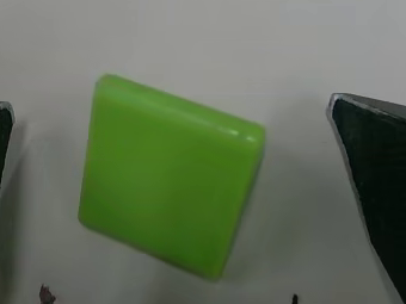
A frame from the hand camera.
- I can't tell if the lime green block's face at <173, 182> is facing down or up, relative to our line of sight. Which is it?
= Down
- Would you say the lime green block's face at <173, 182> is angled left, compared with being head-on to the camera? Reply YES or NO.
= YES
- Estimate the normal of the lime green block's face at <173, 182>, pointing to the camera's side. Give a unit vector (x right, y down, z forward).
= (-0.19, 0.41, -0.89)
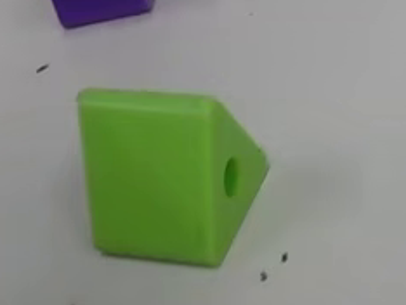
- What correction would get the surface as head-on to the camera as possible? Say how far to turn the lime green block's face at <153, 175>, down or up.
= Turn it 9° up
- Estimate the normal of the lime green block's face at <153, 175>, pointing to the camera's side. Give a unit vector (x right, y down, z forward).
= (-0.41, 0.10, -0.91)
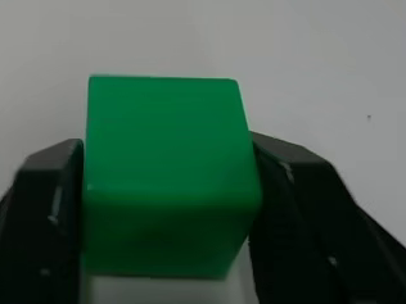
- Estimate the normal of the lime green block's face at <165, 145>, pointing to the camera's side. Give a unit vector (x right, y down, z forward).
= (0.12, -0.61, -0.78)
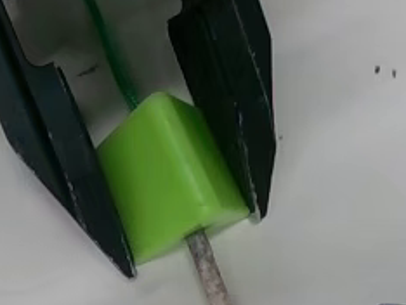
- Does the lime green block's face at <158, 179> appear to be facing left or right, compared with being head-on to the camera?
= Left
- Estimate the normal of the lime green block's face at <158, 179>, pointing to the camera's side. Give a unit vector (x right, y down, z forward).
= (-0.43, -0.03, -0.90)
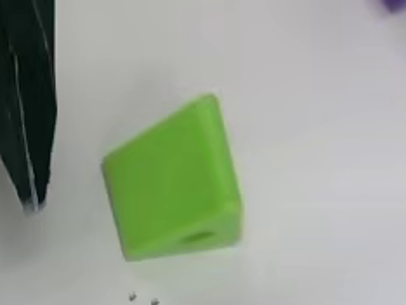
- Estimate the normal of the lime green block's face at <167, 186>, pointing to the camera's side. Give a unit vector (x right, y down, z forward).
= (-0.46, -0.13, -0.88)
